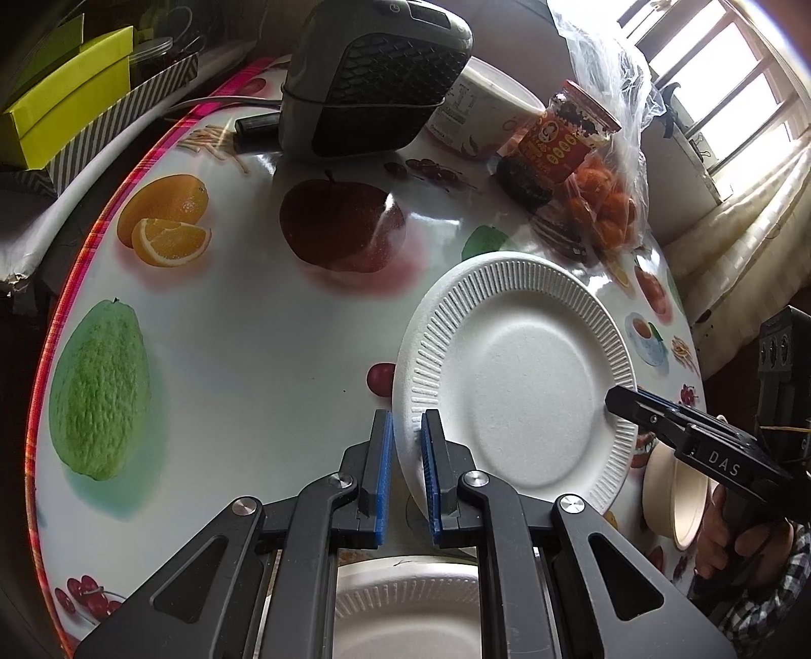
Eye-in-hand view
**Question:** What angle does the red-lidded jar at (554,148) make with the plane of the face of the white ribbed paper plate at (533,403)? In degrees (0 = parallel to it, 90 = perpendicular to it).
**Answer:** 82°

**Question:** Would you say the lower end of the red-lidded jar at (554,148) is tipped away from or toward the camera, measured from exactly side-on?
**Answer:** away from the camera

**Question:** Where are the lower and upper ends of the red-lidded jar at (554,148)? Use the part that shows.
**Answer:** (512,198) and (596,100)

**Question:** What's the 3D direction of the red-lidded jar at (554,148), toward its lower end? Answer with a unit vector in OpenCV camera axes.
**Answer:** x=-0.35, y=0.40, z=0.85

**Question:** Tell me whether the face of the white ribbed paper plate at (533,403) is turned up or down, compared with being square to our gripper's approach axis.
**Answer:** up

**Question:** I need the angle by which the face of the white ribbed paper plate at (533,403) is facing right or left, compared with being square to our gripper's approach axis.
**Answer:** right by 18°

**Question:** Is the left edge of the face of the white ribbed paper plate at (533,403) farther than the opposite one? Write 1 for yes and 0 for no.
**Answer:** 0

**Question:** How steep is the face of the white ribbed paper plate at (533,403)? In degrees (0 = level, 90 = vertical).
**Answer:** 8°

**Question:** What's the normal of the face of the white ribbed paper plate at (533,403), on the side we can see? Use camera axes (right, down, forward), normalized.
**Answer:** x=0.28, y=-0.30, z=-0.91

